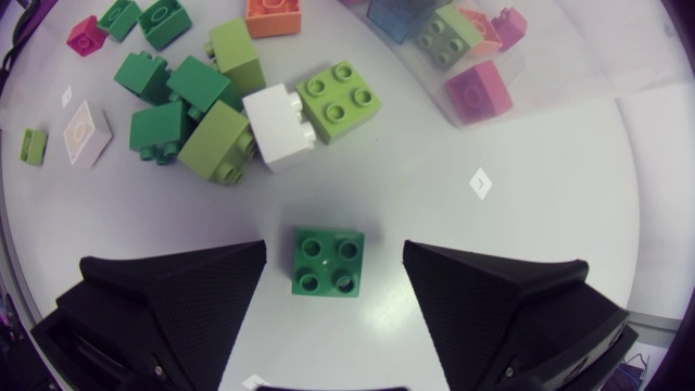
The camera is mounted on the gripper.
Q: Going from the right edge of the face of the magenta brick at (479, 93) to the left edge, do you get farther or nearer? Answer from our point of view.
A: farther
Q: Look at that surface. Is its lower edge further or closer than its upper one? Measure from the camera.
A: further
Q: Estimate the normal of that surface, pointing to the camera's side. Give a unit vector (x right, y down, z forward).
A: x=-0.76, y=0.65, z=-0.05
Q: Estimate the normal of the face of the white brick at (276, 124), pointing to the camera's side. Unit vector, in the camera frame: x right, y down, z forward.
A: x=0.19, y=-0.03, z=-0.98
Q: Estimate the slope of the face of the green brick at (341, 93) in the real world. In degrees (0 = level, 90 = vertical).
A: 2 deg
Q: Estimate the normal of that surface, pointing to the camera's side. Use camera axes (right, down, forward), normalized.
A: x=0.14, y=-0.03, z=-0.99
